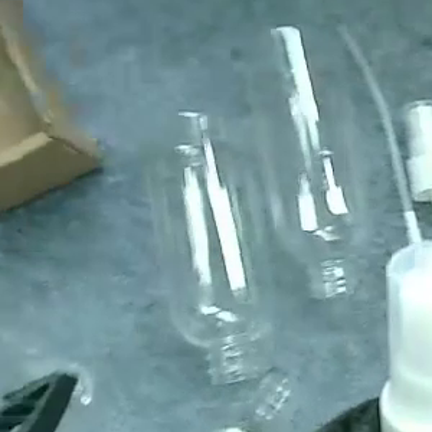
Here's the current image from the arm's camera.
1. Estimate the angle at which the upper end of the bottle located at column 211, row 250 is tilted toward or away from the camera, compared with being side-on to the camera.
away from the camera by 11°
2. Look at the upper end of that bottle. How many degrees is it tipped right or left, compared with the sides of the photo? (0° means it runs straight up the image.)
left by 10°
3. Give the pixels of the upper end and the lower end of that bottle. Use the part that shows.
column 186, row 112 and column 234, row 381
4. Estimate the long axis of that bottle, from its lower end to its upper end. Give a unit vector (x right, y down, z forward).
(-0.14, -0.96, 0.24)
